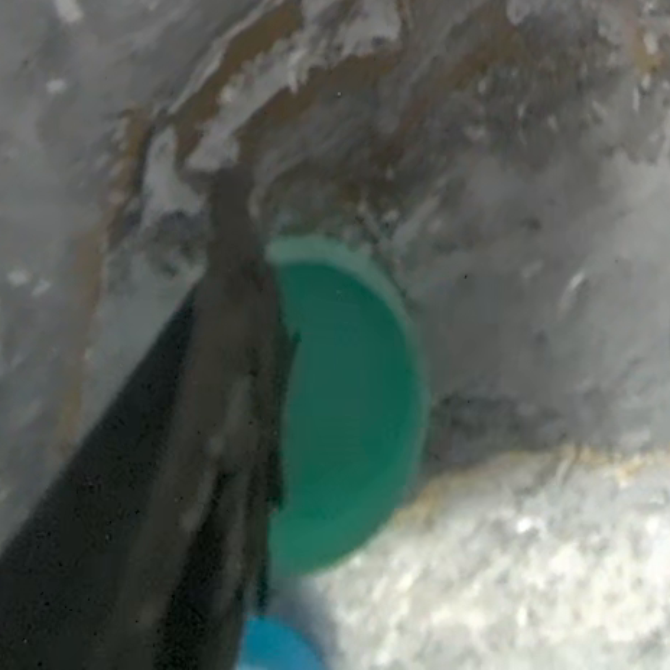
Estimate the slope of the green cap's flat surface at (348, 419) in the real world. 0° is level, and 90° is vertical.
6 deg

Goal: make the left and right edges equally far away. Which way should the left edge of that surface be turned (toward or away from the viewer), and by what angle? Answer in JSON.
{"turn": "toward", "degrees": 1}

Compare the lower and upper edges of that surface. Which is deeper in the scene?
lower

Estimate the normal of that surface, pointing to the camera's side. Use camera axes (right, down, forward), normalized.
x=-0.04, y=0.33, z=-0.94

